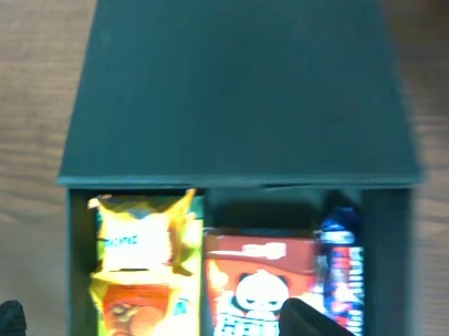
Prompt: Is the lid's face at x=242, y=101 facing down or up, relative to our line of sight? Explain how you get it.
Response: Normal (right, down, forward): [0.01, -0.49, -0.87]
Result: up

